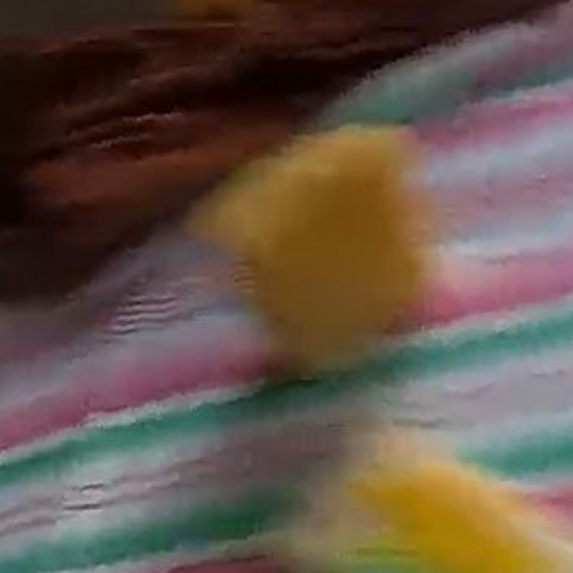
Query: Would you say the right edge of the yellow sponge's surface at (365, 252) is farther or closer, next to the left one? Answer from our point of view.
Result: farther
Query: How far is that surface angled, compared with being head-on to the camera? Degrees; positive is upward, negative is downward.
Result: -33
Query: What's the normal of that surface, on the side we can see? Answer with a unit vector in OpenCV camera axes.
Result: (0.37, 0.50, -0.78)
